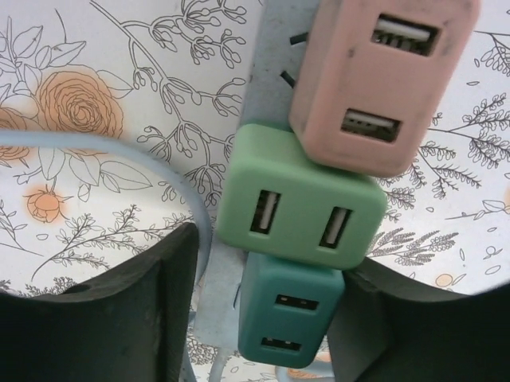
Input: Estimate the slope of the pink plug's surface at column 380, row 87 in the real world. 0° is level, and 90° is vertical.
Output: 3°
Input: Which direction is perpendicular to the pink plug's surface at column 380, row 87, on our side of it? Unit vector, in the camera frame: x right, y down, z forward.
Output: (-0.07, 0.39, -0.92)
